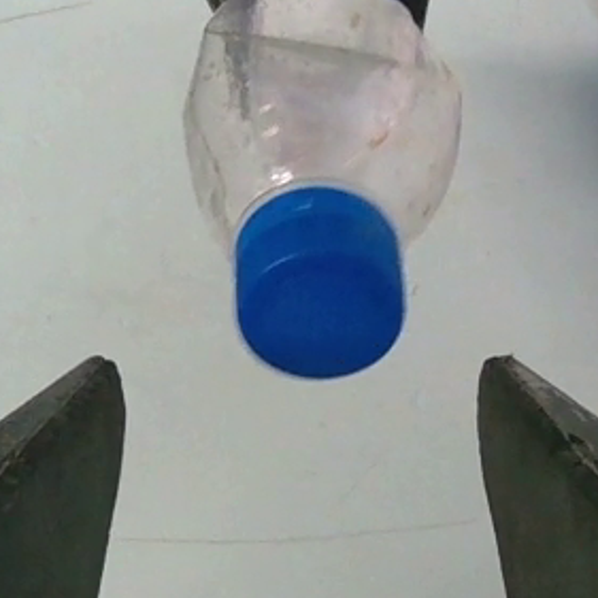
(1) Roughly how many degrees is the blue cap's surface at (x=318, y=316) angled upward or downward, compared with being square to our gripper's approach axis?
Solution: Upward by 31°
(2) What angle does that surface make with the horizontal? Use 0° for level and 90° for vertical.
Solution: 33°
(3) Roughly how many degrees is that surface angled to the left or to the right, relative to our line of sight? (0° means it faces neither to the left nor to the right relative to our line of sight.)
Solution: To the right by 3°
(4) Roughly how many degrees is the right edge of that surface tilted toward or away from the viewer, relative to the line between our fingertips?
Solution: Away from the viewer by 2°
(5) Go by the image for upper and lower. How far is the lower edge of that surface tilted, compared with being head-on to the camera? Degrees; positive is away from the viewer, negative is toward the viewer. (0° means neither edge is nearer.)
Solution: 23
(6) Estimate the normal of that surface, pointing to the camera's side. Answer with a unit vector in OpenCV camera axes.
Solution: x=0.02, y=0.38, z=-0.92
